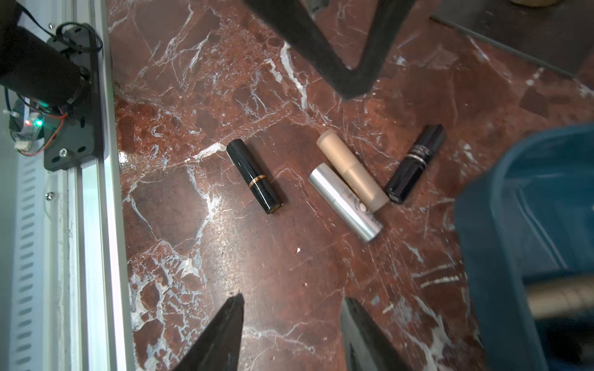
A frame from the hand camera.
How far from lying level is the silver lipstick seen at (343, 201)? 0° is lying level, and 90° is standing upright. 2°
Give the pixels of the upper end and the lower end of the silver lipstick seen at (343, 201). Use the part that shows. (314, 169) and (375, 236)
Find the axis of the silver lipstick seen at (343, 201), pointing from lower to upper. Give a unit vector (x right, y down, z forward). [-0.65, -0.71, 0.29]
